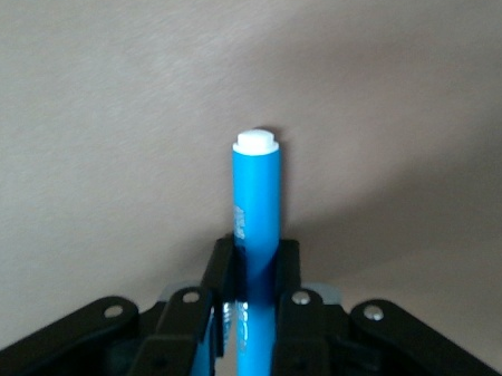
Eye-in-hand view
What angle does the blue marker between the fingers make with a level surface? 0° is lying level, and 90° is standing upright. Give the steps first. Ends: upper 255,129; lower 257,375
Axis, lower to upper (right, down, forward): x=-0.02, y=-0.94, z=-0.33
Up: x=-0.19, y=0.31, z=-0.93
Result: 1°
